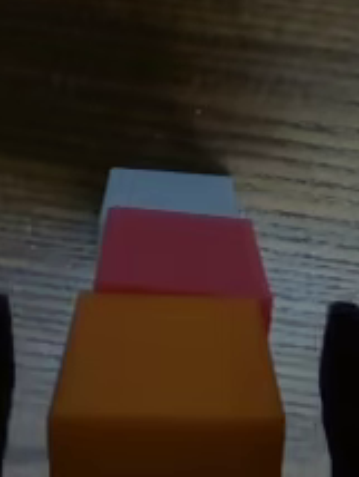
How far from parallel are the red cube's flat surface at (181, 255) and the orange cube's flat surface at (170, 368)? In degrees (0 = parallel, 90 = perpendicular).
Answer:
5 degrees
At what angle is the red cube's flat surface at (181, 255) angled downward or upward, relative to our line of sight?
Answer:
63 degrees up
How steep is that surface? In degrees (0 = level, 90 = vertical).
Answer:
89 degrees
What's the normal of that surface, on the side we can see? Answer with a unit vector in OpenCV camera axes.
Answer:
x=0.07, y=-0.90, z=-0.43
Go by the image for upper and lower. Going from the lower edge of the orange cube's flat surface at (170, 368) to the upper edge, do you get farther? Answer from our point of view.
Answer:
Yes
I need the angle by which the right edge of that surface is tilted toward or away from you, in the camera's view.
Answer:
5 degrees away
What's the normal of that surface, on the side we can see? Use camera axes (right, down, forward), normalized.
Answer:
x=0.06, y=-0.86, z=-0.51
